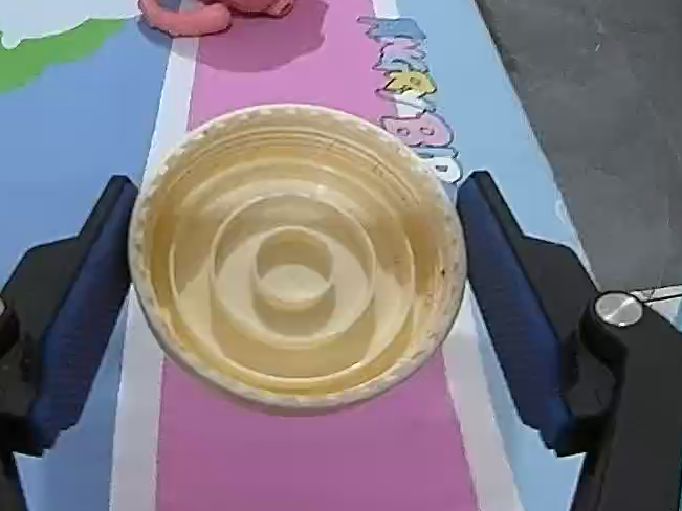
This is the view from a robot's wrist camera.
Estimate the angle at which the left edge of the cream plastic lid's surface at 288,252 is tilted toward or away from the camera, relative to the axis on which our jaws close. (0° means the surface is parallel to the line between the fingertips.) 11° toward the camera.
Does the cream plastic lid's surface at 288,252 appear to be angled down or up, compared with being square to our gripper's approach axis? Up.
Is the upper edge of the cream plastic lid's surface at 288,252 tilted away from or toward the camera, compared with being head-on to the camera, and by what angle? 1° toward the camera.
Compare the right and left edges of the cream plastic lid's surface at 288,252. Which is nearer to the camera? The left edge.
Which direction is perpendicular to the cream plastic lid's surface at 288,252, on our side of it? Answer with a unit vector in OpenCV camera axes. (0.27, 0.02, -0.96)
